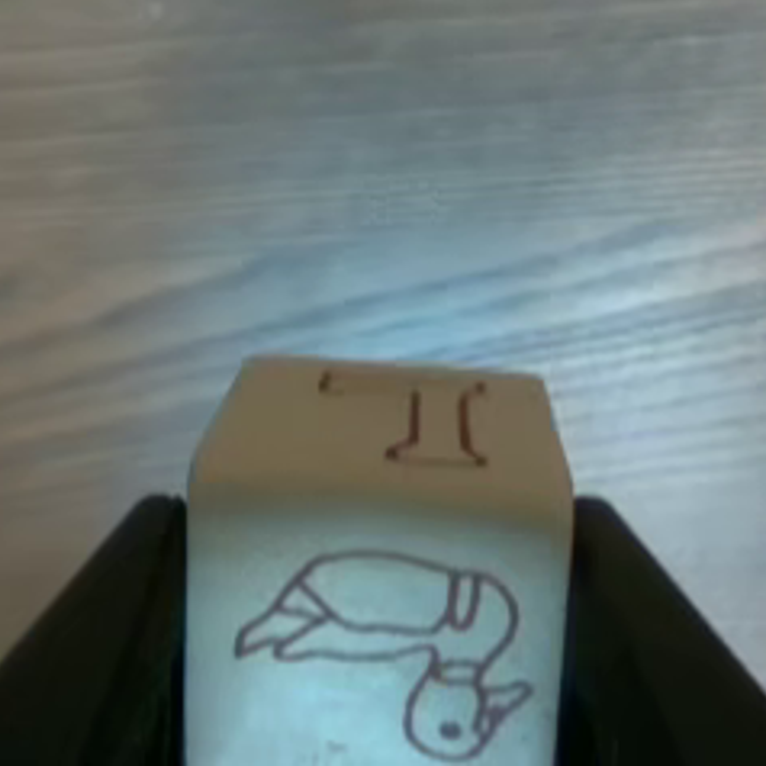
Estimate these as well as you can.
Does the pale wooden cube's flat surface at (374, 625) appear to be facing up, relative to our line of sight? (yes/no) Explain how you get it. Normal (right, down, forward): [0.02, 0.27, -0.96]
Result: No
